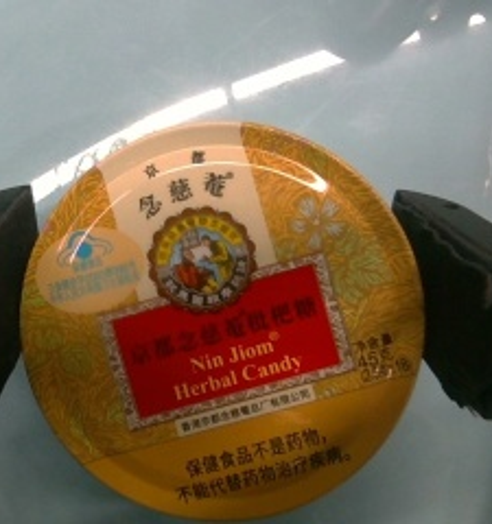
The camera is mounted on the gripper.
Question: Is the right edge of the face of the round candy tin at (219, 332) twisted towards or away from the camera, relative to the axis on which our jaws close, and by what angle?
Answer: Towards by 1 deg.

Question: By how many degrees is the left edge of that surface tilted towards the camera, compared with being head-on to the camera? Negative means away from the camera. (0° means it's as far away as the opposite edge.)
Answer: 3

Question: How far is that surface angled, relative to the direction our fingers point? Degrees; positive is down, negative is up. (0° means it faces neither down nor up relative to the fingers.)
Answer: -16

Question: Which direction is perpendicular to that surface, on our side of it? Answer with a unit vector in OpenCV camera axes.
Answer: [0.11, 0.02, -0.99]

